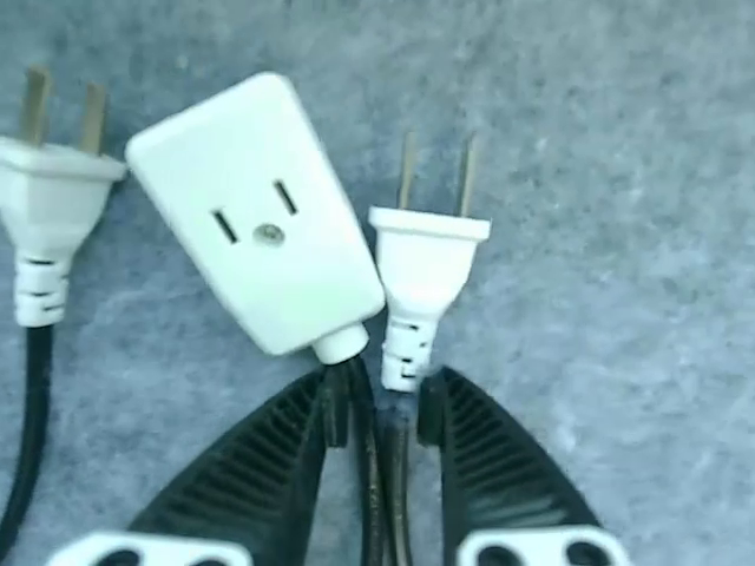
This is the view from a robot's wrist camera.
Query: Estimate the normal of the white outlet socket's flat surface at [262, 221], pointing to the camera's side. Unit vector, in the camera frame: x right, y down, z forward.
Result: x=0.00, y=0.29, z=-0.96
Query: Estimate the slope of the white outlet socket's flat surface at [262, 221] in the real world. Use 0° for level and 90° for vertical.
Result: 12°
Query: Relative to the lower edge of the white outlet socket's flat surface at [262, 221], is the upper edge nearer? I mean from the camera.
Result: Yes
